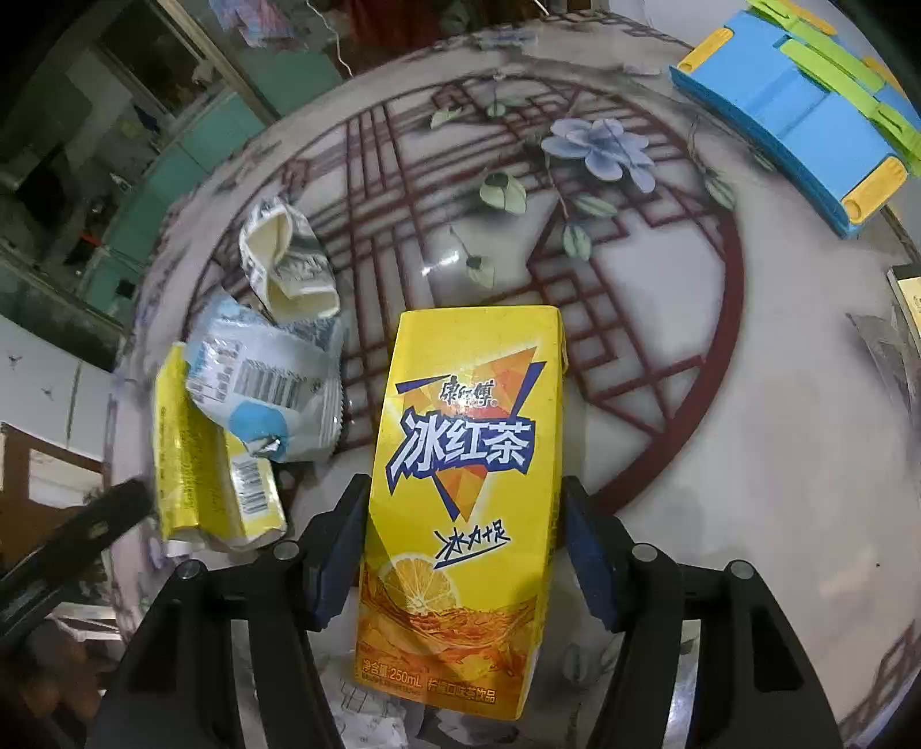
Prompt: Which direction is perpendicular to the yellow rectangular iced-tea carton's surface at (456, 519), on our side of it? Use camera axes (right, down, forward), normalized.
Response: x=-0.23, y=-0.36, z=-0.90

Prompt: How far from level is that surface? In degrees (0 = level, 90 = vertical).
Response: 3°

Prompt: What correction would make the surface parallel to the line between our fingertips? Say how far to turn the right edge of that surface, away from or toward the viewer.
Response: Turn it 14° away from the viewer

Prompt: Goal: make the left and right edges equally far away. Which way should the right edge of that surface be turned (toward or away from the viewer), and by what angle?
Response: Turn it 14° away from the viewer

